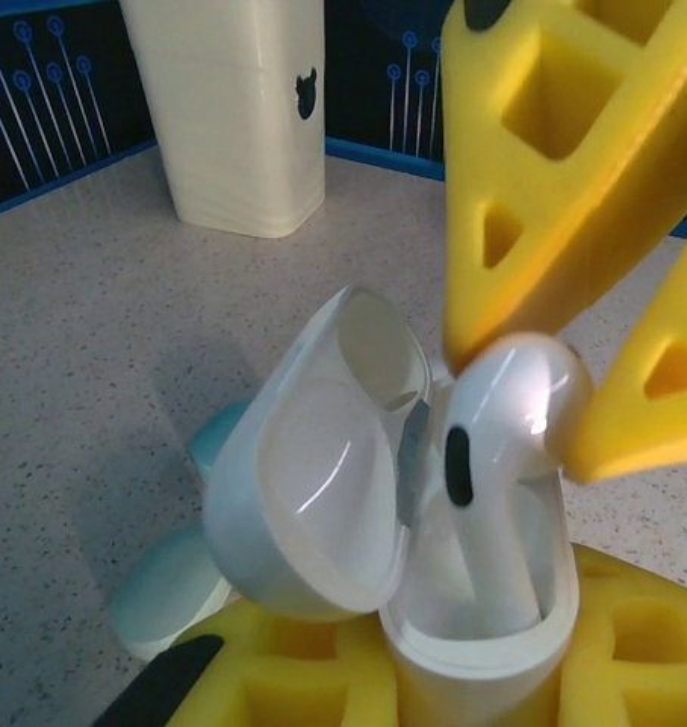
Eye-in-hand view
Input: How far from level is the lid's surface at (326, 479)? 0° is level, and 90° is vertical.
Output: 48°
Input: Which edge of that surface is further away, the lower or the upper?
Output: the upper edge
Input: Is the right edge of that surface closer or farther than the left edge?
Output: farther
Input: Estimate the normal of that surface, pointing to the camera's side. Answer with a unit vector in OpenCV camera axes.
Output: (0.72, -0.56, -0.41)
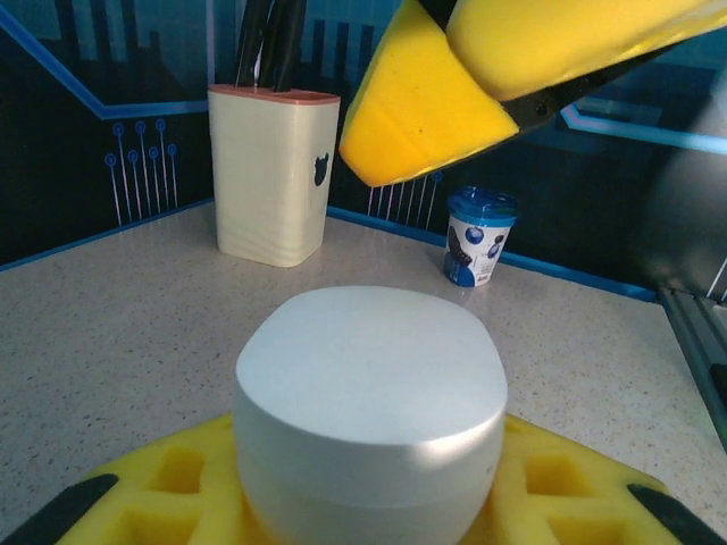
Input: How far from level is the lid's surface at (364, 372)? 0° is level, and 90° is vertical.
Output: 5°
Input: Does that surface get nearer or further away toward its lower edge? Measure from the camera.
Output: nearer
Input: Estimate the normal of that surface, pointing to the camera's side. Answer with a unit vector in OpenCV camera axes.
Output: (0.05, -0.92, -0.38)
